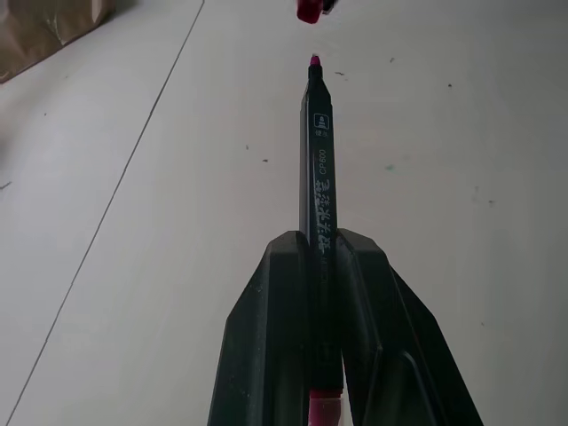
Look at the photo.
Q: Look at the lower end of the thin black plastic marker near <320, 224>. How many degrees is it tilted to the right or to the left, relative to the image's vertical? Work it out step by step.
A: Ends: lower <327, 397>; upper <312, 55>
Result: Right by 2°.
